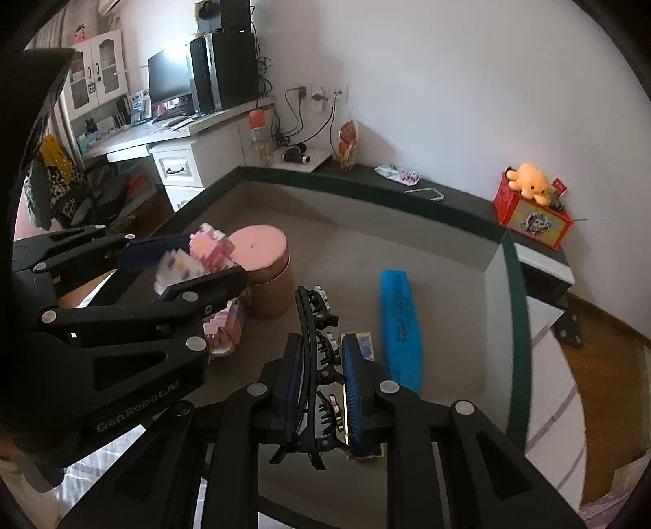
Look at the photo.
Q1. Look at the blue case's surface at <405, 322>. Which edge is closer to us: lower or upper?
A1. lower

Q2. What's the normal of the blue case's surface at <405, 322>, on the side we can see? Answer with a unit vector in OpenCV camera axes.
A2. x=-0.02, y=-0.75, z=-0.67

